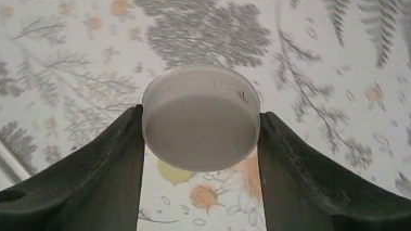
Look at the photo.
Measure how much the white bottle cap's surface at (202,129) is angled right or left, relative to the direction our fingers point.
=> 0°
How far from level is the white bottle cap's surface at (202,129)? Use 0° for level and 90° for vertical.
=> 37°
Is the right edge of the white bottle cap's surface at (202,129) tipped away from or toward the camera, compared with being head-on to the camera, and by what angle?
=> 1° toward the camera
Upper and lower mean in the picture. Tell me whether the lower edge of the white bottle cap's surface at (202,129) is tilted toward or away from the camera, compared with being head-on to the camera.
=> away from the camera
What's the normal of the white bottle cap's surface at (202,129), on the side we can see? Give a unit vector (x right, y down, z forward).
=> [-0.01, 0.67, -0.75]
